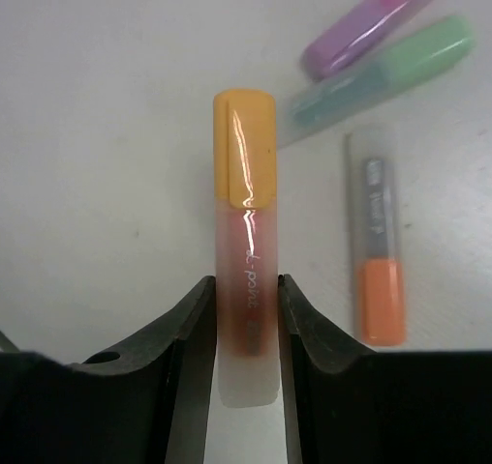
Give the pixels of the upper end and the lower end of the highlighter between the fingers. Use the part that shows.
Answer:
<246, 89> and <244, 406>
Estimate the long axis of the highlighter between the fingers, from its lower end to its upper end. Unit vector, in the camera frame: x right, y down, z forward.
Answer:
x=0.00, y=-1.00, z=0.02
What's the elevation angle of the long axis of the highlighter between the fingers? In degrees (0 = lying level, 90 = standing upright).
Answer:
2 deg.
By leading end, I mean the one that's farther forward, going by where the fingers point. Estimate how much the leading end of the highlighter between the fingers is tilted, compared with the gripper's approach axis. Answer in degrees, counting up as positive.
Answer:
39
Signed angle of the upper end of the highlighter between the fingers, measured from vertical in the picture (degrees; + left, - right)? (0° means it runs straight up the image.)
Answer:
0
